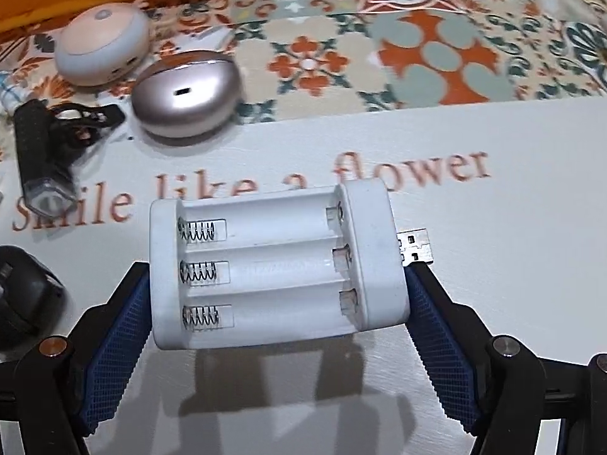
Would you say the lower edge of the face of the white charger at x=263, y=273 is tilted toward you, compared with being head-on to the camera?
Yes.
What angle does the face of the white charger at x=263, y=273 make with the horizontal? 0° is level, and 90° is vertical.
2°.
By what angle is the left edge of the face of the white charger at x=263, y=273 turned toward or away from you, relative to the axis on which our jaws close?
Away by 1°.
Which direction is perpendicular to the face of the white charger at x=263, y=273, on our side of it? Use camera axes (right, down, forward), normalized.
x=0.05, y=-0.35, z=-0.94
